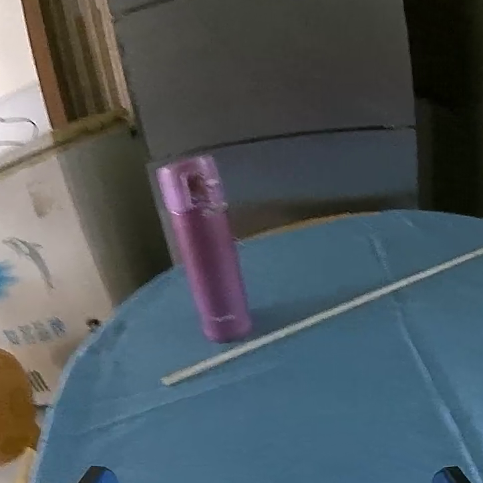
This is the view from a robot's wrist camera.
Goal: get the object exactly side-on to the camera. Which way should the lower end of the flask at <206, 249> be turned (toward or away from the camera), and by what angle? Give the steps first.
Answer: Ends: lower <228, 342>; upper <185, 157>
Axis, upper to lower (right, down, forward): (0.17, 0.90, 0.40)
Result: turn it 25 deg toward the camera
